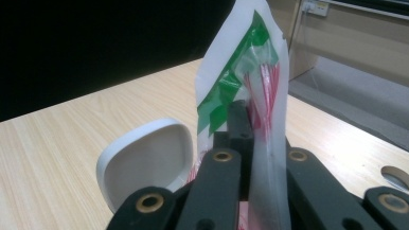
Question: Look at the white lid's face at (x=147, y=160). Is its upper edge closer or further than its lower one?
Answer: closer

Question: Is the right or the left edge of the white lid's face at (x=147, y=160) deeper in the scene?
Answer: the right edge

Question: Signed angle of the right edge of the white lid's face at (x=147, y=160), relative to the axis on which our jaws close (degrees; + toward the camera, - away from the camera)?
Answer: -47

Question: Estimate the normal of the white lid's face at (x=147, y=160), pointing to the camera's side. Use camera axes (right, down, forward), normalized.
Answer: [0.69, 0.49, -0.53]

